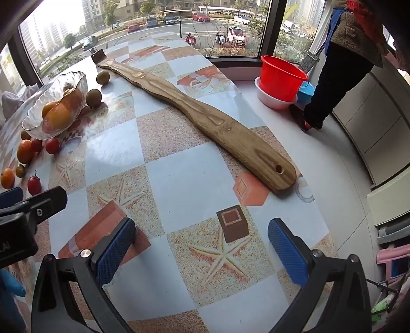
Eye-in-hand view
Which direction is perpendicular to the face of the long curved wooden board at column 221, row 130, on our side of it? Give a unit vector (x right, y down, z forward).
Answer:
[0.02, -0.46, -0.89]
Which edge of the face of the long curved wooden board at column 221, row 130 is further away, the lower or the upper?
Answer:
the upper edge
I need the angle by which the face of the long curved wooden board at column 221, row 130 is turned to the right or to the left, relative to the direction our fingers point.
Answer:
0°
